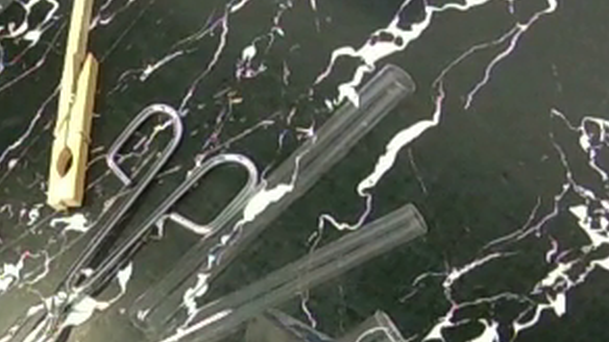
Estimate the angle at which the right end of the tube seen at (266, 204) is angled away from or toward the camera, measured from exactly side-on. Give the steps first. Ends: right (406, 74); left (137, 323)
Axis, left to right (right, down, forward): x=0.70, y=-0.68, z=0.20
Result: Away by 9°.
